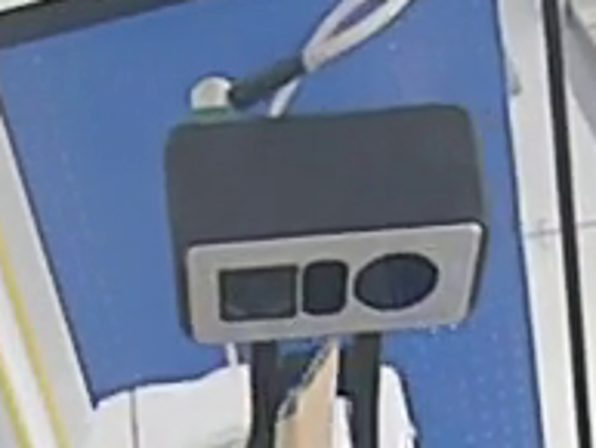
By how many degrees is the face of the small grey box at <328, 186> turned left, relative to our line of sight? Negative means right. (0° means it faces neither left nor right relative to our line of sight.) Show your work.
Normal (right, down, forward): (0.00, -0.59, -0.81)
Result: -1

